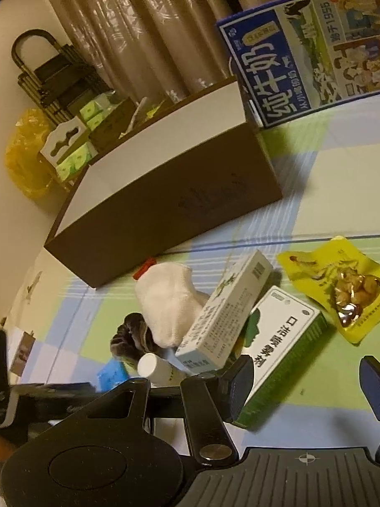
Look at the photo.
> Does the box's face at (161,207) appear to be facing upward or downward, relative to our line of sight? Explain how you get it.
Normal (right, down, forward): [-0.01, 0.71, -0.70]
Result: downward
